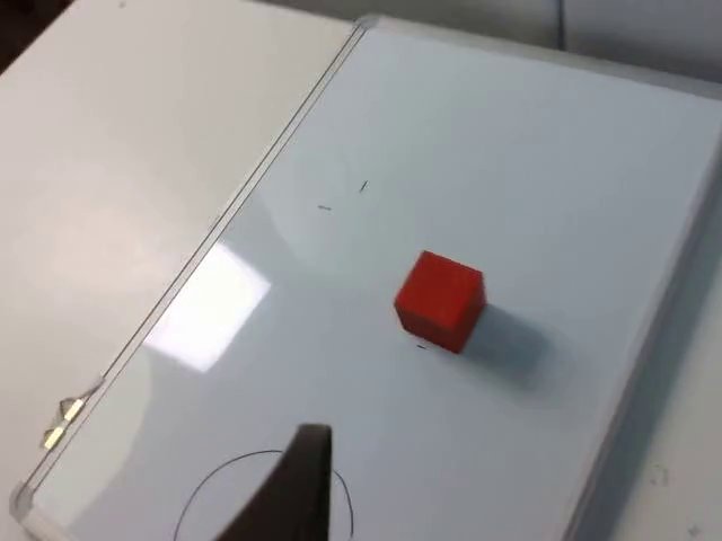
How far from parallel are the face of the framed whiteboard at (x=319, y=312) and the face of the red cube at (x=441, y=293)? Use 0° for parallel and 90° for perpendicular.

2 degrees.

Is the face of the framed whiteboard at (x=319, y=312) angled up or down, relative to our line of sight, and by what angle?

Up by 26 degrees.

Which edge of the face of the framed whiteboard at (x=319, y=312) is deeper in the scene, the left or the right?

The left edge.

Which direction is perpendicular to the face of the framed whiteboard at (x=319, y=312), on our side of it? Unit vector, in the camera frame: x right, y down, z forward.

[-0.26, -0.48, -0.84]

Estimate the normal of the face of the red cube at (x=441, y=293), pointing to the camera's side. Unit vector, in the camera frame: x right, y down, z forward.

[-0.24, -0.45, -0.86]

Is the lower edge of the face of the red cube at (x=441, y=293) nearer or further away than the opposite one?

Nearer.

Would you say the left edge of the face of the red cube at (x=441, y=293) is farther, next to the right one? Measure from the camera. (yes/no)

Yes.

